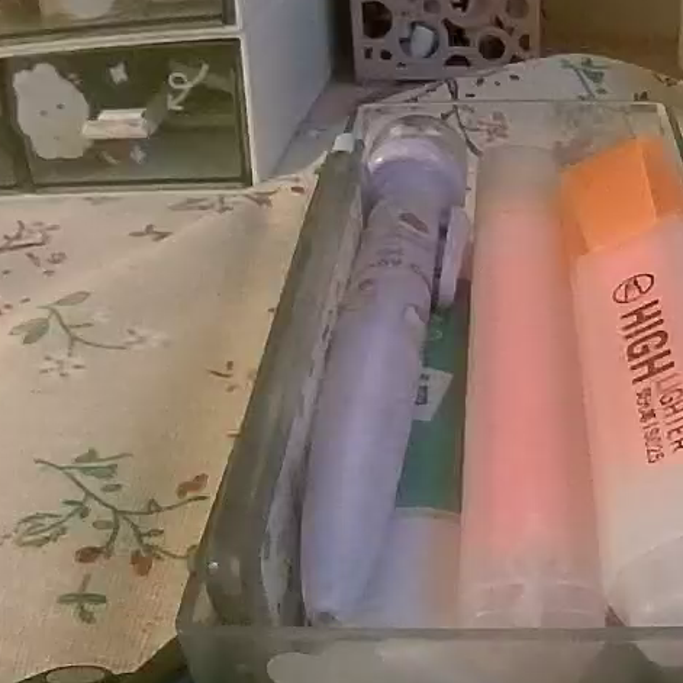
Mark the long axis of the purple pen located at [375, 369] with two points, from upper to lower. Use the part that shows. [431, 117] and [325, 623]
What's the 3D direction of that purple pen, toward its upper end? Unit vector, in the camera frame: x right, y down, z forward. [0.15, -0.56, 0.81]
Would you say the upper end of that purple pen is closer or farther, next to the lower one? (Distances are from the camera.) farther
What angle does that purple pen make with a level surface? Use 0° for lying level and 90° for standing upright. 1°
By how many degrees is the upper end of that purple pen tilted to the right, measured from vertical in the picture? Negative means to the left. 12
